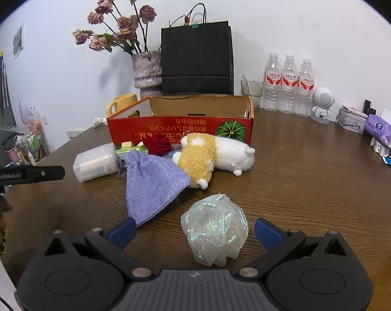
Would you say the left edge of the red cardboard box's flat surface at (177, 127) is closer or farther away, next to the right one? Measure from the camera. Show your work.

Normal (right, down, forward): [-0.24, 0.52, -0.82]
Result: farther away

